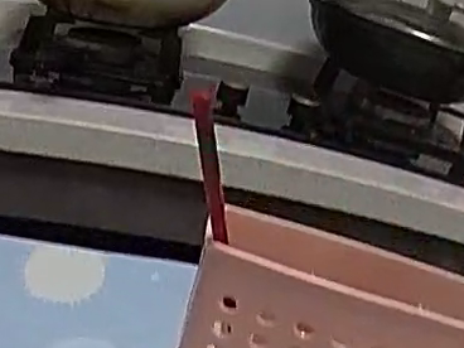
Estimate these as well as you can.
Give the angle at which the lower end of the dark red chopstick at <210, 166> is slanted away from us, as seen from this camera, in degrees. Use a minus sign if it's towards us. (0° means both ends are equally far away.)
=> 32
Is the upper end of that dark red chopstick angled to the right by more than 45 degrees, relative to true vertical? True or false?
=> false
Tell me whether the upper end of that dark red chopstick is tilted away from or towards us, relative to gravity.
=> towards
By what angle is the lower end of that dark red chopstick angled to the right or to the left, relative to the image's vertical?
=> right by 8 degrees
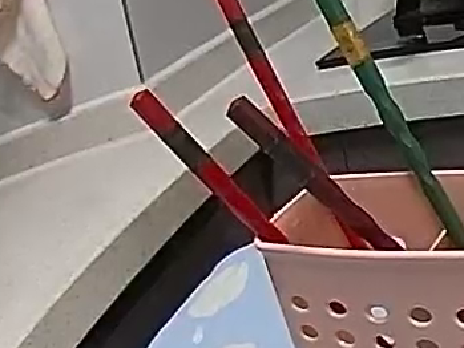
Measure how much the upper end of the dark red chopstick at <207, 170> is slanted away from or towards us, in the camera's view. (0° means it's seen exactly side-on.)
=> towards by 16 degrees
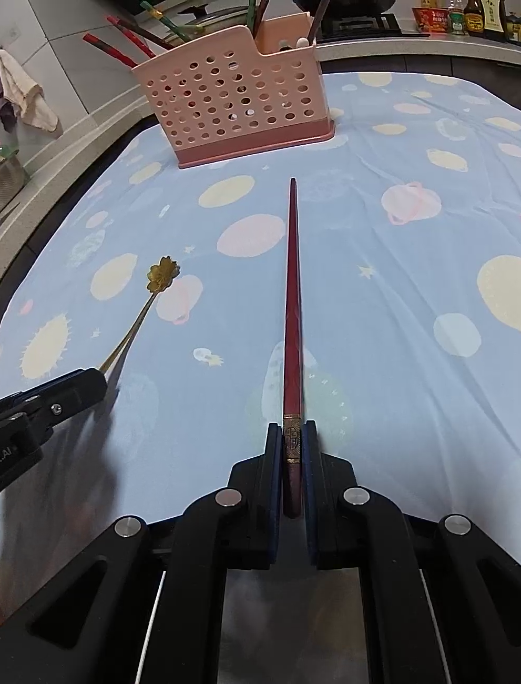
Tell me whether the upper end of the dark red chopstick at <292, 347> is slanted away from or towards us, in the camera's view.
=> away
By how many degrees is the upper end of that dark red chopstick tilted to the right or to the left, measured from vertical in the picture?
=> 0 degrees
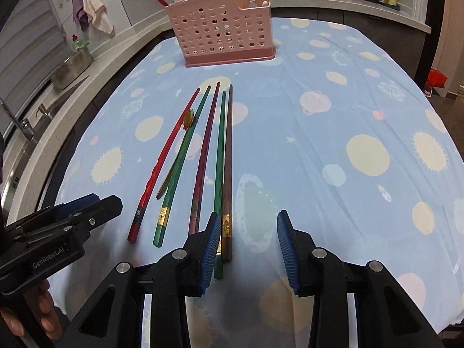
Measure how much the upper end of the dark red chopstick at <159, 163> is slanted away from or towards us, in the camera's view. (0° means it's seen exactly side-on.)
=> away by 30 degrees
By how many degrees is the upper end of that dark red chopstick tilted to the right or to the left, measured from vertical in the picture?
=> right by 24 degrees
